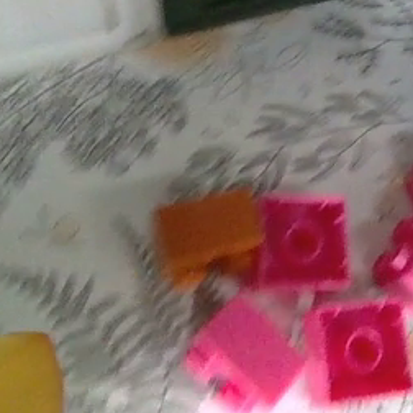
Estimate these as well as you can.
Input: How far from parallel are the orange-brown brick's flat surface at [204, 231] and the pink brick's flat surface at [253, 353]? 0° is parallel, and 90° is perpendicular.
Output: 1°
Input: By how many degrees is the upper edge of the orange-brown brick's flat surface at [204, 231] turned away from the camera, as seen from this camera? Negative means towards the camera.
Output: 13
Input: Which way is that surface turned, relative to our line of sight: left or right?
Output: Right
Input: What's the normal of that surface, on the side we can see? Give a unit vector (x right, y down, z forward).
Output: (0.15, -0.26, -0.95)
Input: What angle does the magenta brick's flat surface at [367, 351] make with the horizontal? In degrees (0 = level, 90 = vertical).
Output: 2°
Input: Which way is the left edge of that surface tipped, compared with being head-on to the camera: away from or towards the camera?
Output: Towards
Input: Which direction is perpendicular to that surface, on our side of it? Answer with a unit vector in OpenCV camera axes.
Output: (0.12, -0.27, -0.95)
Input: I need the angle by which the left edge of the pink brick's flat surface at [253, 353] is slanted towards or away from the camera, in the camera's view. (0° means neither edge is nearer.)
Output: Towards by 12°
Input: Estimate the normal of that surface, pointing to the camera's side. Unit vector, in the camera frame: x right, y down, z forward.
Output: (0.14, -0.25, -0.96)
